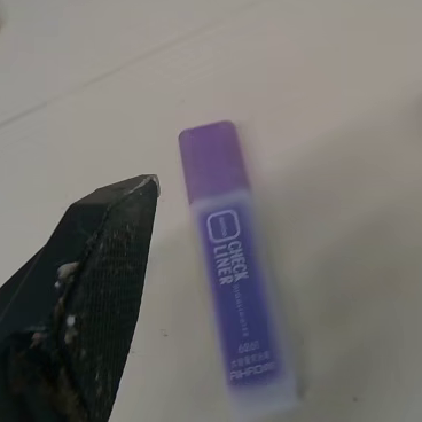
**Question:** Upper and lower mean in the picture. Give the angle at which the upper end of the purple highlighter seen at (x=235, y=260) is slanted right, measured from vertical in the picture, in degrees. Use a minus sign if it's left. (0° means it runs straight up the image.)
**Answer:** -11

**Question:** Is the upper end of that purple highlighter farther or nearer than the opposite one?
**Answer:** Farther.

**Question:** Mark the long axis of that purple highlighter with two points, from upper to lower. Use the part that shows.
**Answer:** (x=209, y=123) and (x=264, y=415)

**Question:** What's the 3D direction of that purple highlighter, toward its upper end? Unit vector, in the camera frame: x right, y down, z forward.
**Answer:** x=-0.16, y=-0.91, z=0.37

